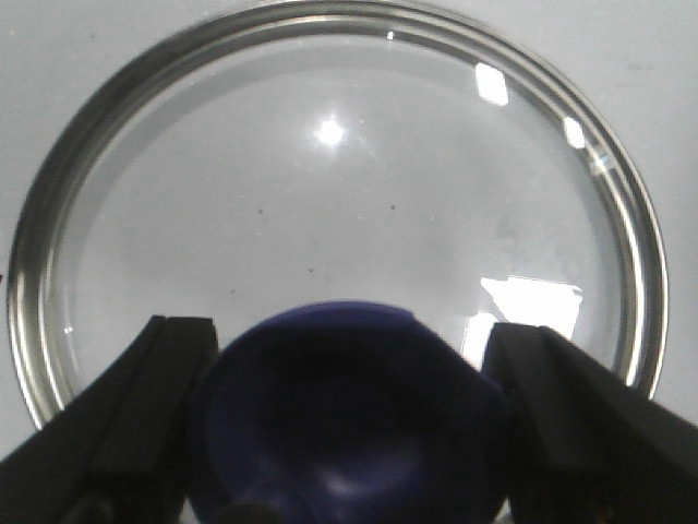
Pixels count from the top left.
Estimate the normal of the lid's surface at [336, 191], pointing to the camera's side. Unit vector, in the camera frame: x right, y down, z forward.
[0.01, 0.27, -0.96]

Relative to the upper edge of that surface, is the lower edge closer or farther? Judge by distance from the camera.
Farther.

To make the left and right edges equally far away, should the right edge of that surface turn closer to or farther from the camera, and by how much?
0 degrees.

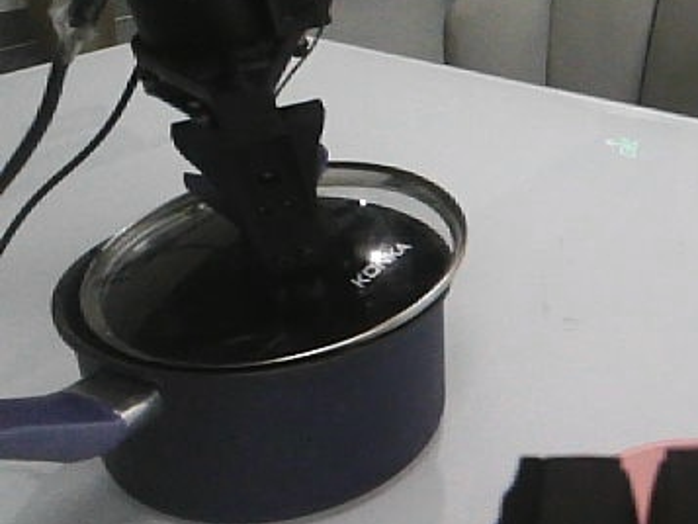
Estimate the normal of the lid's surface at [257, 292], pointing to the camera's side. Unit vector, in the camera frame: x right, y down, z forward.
[-0.10, -0.88, -0.47]

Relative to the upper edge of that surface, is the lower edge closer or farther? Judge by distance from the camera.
Closer.

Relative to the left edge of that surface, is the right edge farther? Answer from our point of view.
No.

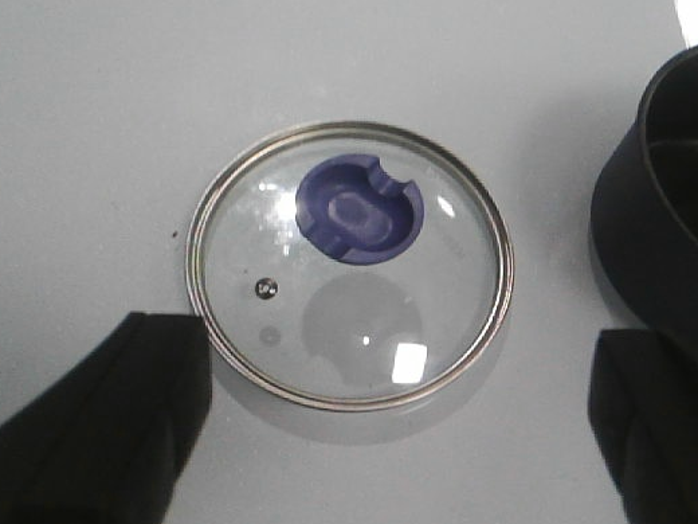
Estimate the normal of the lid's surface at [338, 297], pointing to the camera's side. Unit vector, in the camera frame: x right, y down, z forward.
[0.04, -0.42, -0.91]

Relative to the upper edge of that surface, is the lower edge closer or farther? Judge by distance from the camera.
Closer.

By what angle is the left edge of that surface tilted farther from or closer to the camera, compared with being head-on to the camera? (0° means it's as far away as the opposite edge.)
1 degree closer to the camera.

